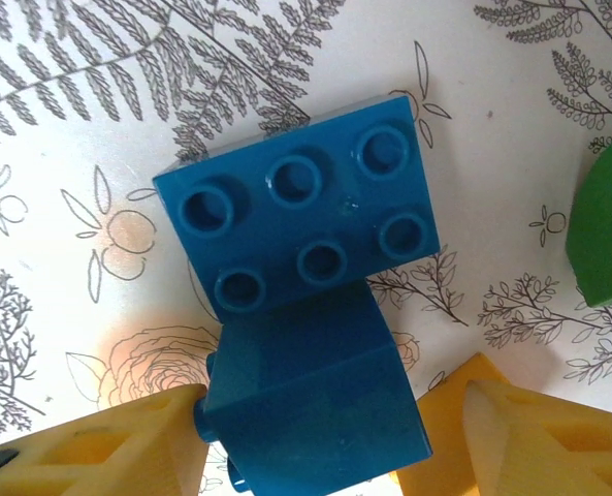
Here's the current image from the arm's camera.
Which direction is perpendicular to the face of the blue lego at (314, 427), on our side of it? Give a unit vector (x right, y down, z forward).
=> x=0.07, y=0.34, z=-0.94
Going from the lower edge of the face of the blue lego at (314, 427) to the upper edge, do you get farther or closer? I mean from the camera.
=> closer
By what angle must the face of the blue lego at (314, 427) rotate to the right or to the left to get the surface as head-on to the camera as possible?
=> turn it to the left by 8 degrees
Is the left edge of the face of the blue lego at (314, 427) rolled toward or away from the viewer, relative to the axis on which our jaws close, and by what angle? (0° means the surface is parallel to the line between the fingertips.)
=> toward the viewer by 7 degrees
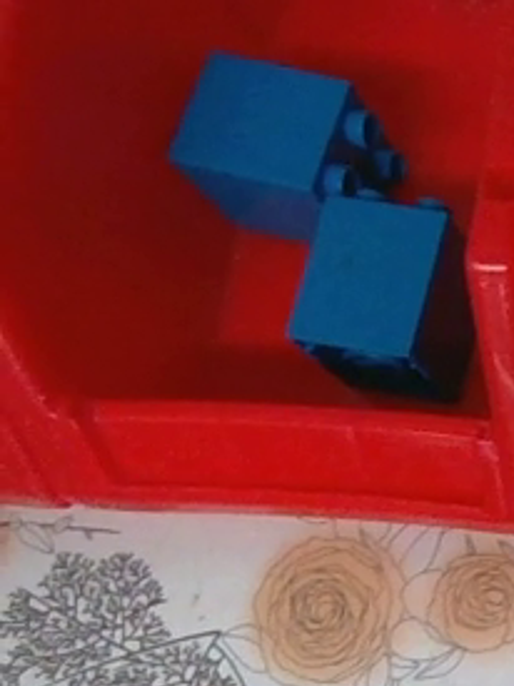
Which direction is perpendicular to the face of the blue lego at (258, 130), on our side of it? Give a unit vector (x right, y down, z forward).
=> x=-0.47, y=-0.37, z=-0.80
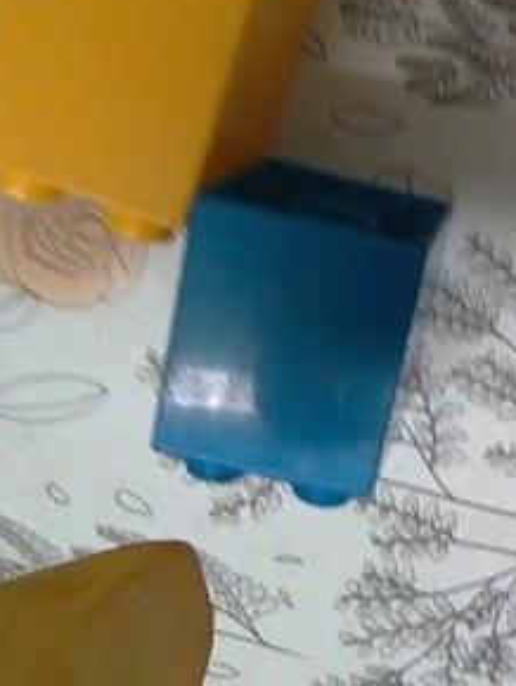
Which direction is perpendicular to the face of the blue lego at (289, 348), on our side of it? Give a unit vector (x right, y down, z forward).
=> x=-0.28, y=0.33, z=-0.90
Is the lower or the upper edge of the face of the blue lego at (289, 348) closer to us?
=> the upper edge
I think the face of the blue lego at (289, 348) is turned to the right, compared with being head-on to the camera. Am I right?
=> no
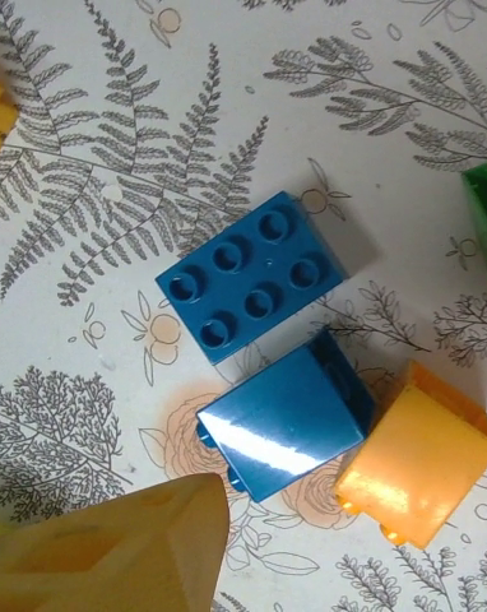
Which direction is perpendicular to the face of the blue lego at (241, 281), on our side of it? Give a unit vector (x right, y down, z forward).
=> x=-0.31, y=0.13, z=-0.94
